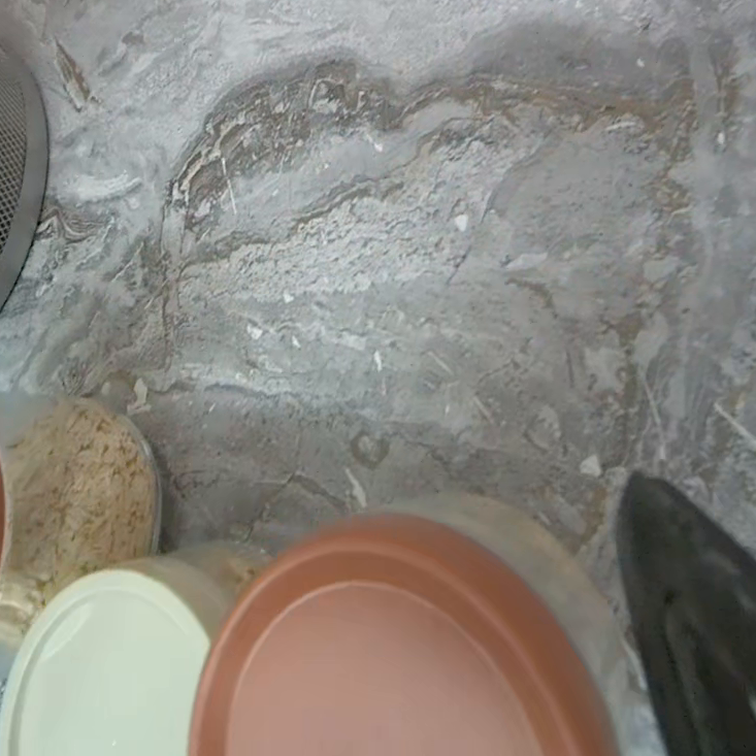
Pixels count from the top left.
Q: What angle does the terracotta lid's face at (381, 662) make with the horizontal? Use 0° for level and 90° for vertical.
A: 2°
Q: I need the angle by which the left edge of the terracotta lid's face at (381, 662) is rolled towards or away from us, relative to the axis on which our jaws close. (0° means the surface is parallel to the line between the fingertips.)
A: Away by 26°
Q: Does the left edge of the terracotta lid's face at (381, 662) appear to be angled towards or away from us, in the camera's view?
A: Away
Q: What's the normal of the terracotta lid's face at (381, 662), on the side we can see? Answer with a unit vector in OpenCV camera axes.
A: [-0.34, -0.09, -0.94]
